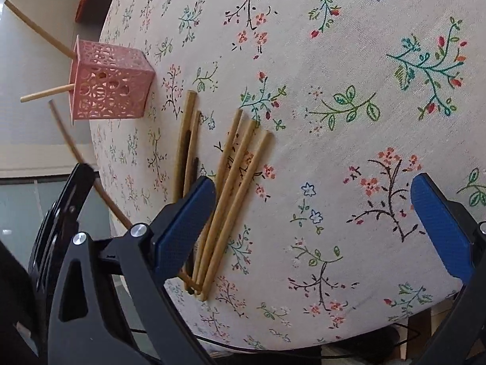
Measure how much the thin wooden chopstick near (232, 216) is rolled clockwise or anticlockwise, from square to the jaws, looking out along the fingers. clockwise by 25°
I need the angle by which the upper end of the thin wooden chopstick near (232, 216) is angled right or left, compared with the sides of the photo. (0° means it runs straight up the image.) right by 21°
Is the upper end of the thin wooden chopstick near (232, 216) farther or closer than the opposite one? closer
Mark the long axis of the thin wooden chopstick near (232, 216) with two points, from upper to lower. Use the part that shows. (267, 131) and (201, 300)
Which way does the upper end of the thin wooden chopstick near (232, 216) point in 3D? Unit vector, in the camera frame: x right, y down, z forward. [0.32, -0.77, -0.55]
